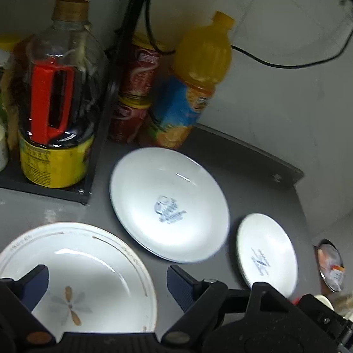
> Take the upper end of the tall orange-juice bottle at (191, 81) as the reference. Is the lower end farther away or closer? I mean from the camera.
Farther away
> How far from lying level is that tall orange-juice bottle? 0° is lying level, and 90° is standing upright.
83°
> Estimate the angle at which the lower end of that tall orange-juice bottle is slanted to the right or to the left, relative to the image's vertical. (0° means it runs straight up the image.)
26° to the left
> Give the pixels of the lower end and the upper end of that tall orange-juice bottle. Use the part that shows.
(156, 151) and (224, 13)
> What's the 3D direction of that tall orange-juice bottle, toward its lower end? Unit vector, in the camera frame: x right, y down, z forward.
[-0.44, 0.67, 0.60]
